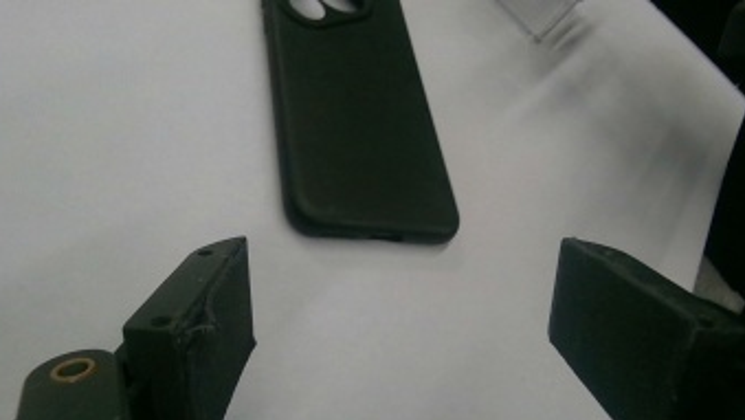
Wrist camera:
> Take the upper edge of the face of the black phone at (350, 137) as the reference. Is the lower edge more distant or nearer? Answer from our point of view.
Nearer.
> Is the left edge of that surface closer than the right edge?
Yes.
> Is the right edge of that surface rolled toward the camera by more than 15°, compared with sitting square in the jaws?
No.
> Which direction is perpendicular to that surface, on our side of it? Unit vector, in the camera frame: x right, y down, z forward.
[0.44, -0.49, -0.75]
